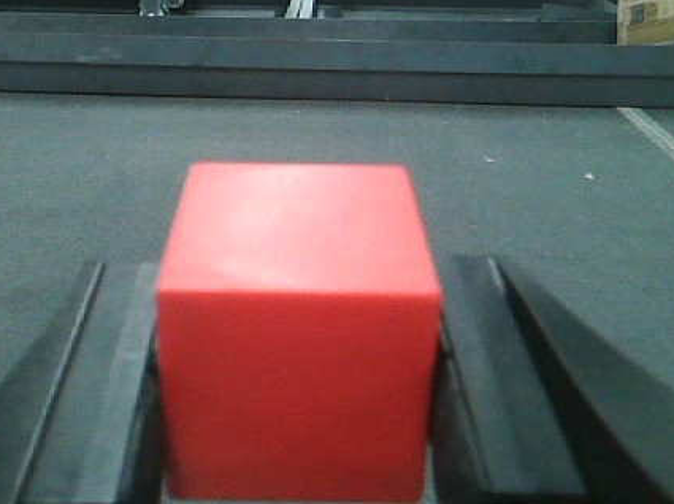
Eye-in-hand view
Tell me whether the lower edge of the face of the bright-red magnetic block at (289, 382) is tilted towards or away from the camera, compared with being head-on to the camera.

away

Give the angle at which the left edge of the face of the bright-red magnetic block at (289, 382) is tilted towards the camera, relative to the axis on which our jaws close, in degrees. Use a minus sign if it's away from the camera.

-1

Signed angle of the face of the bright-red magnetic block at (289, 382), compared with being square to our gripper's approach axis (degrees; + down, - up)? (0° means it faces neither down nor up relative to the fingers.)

0

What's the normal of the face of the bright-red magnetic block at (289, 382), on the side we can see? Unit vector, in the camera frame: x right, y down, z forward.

x=0.05, y=0.54, z=-0.84

